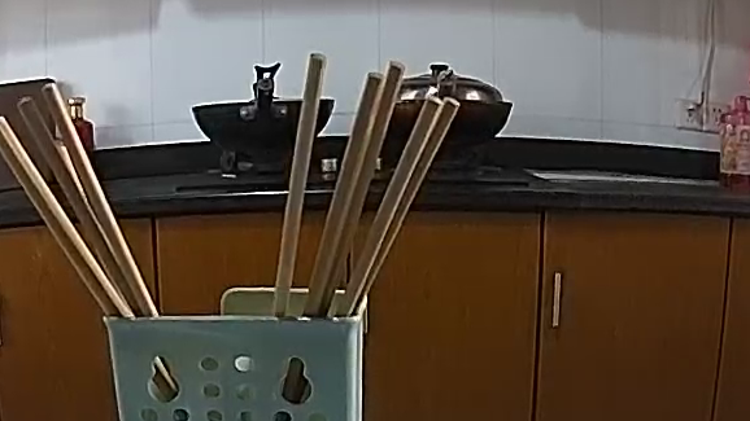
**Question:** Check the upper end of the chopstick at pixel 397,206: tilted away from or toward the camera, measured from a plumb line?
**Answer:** Toward.

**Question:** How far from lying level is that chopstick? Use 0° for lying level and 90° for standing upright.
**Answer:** 60°.

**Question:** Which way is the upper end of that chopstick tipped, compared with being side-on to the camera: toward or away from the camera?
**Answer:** Toward.

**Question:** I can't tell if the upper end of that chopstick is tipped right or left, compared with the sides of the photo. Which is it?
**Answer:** Right.

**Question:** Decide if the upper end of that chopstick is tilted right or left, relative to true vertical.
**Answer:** Right.

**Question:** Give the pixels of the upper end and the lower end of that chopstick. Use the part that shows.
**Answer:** 445,96 and 349,317

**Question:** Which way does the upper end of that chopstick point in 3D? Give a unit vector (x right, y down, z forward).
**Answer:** (0.34, -0.83, -0.44)

